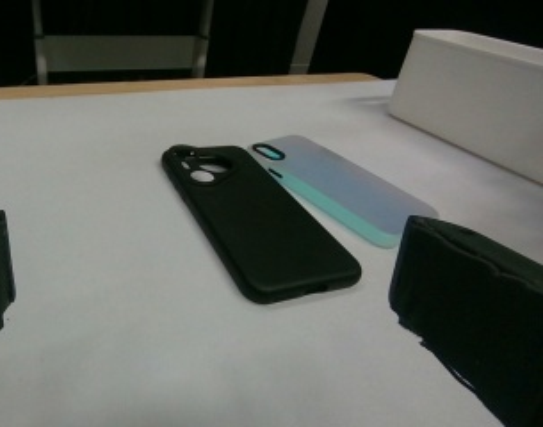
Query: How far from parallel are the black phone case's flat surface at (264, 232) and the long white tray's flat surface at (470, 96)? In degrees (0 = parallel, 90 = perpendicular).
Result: 87 degrees
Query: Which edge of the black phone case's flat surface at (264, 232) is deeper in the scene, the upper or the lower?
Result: the upper edge
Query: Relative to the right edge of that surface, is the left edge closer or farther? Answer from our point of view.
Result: closer
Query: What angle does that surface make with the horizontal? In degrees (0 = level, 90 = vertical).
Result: 1 degree
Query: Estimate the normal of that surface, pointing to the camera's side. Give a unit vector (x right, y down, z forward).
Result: x=0.25, y=-0.80, z=-0.55
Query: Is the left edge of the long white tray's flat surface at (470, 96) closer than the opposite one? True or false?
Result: false
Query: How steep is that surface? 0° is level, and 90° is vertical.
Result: 86 degrees
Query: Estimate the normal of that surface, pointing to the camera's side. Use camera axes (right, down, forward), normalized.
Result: x=-0.78, y=0.23, z=-0.58
